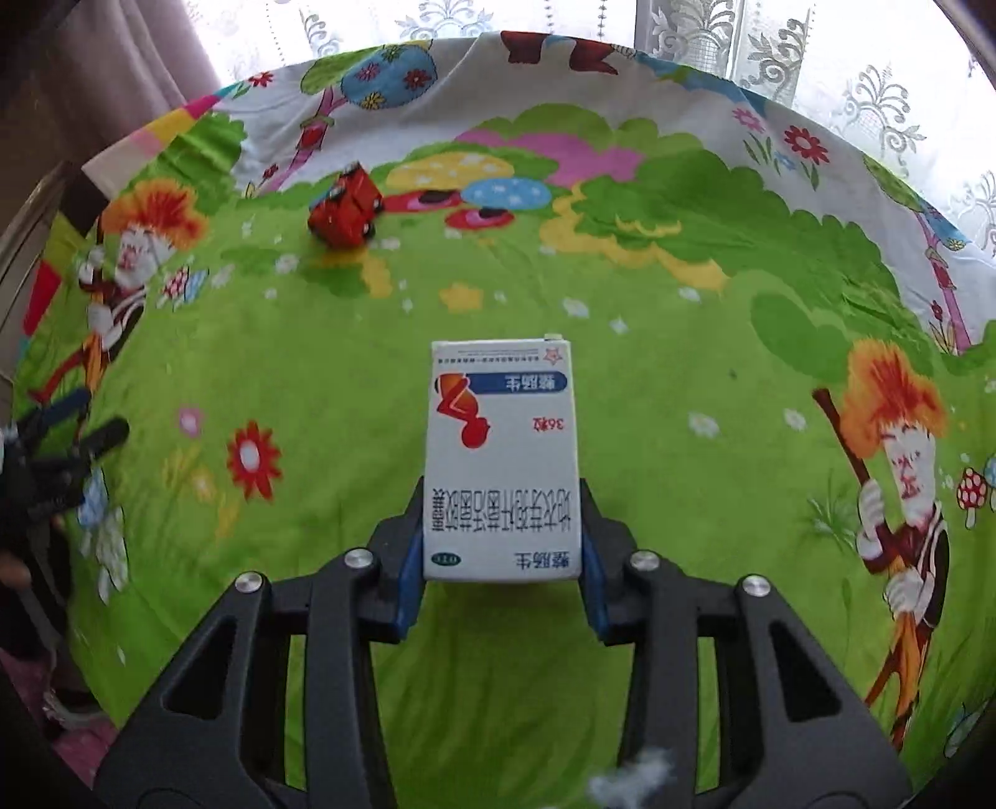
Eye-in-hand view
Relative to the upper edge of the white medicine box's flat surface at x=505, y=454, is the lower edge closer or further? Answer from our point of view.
Closer
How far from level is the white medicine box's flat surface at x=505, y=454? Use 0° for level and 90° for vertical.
4 degrees
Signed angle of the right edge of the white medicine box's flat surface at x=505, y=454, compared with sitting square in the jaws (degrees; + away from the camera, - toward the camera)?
-3
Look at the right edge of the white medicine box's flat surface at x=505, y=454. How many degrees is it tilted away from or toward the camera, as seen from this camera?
3 degrees toward
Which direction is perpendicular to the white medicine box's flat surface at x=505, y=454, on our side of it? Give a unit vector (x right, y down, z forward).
[-0.07, -0.36, -0.93]
